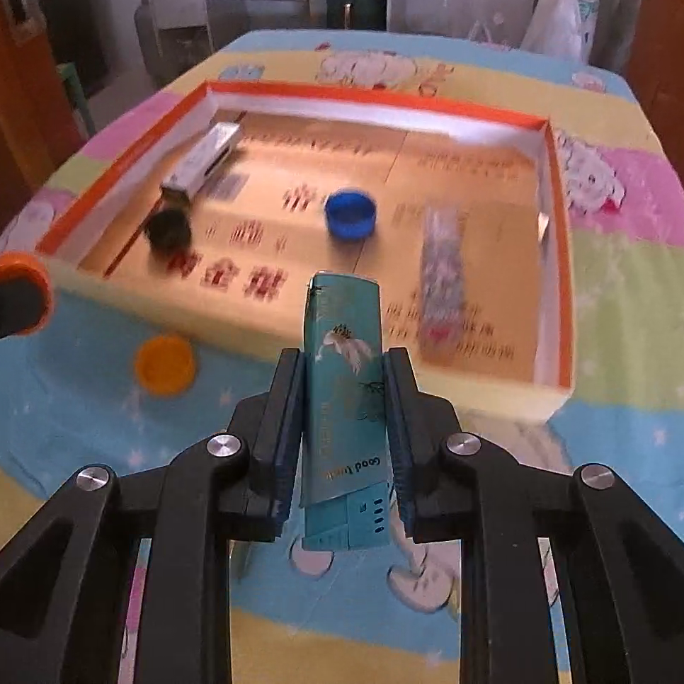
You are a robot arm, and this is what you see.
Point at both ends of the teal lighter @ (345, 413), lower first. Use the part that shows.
(347, 552) and (343, 272)

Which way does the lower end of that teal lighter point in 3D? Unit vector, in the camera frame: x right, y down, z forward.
x=0.01, y=0.92, z=-0.40

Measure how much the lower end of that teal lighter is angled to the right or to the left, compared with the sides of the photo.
Right by 1°.

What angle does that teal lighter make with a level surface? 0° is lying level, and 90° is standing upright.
8°.

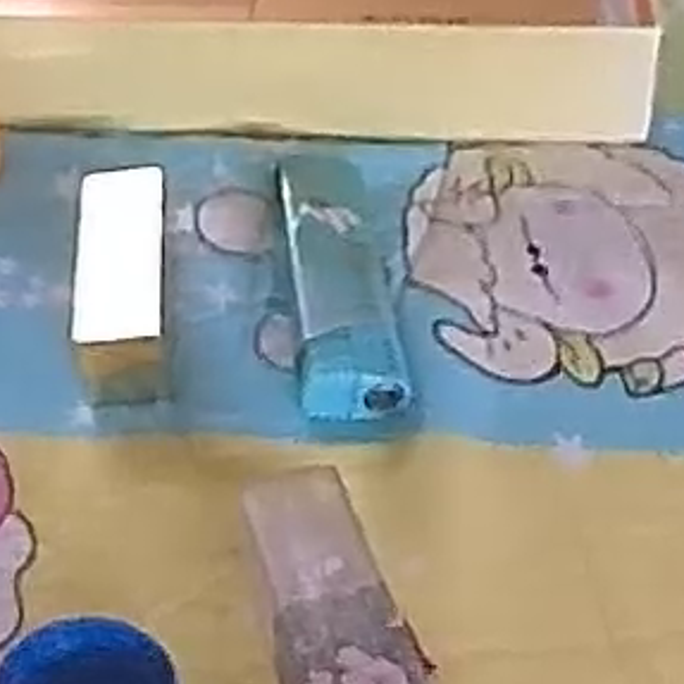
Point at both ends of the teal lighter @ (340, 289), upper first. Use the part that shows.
(314, 148) and (366, 430)

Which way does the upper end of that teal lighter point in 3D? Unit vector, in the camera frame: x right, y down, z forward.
x=-0.12, y=-0.66, z=0.74

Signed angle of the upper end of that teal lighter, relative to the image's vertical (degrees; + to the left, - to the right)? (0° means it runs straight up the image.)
10

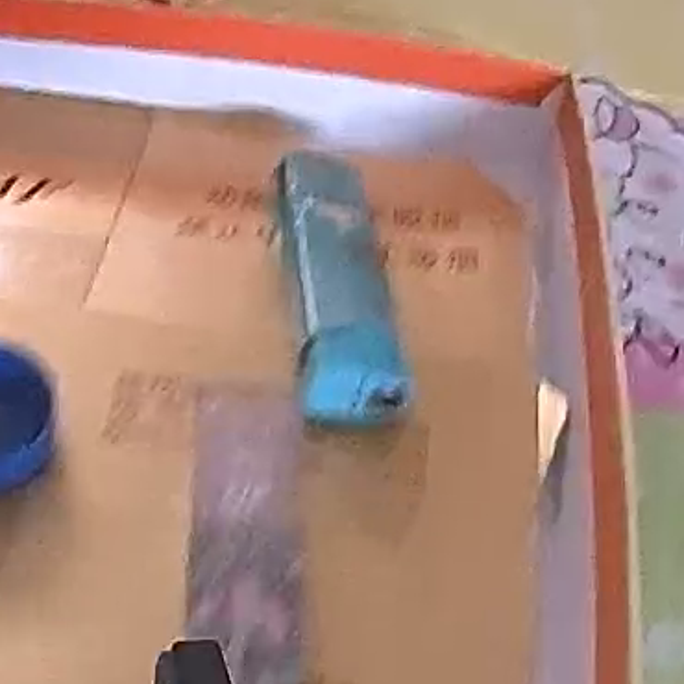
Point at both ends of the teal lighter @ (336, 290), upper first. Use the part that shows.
(304, 149) and (364, 431)

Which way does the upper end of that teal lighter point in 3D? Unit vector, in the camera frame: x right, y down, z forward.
x=-0.14, y=-0.69, z=0.71

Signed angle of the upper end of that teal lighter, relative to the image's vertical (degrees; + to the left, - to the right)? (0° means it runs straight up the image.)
12

